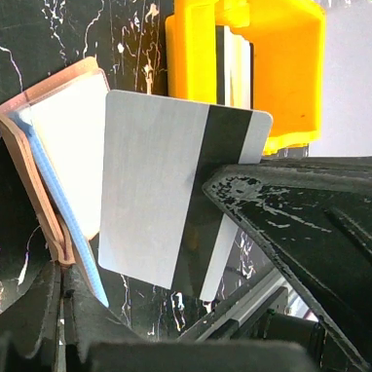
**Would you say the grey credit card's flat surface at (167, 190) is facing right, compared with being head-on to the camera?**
no

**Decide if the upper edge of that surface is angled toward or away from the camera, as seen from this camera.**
toward

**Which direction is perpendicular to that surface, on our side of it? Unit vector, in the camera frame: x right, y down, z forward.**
(-0.22, 0.44, -0.87)

